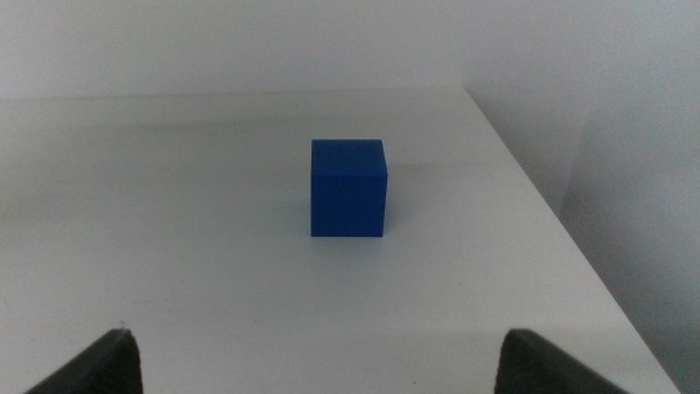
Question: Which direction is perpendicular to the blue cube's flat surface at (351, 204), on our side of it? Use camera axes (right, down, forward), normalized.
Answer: (0.03, 0.57, -0.82)

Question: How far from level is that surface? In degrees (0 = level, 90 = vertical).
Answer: 87°

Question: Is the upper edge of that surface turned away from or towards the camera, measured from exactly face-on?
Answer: towards

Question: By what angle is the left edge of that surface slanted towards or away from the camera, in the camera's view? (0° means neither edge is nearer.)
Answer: towards by 2°

